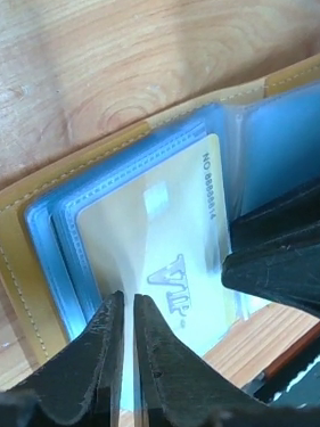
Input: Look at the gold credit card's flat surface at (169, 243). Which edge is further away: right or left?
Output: the right edge
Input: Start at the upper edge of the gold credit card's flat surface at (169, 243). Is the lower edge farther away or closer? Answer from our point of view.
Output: farther away
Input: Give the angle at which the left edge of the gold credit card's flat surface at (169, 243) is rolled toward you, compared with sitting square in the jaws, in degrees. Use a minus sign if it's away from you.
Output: 36
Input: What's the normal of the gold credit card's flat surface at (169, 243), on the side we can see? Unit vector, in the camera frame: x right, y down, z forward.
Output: [0.63, 0.33, -0.70]
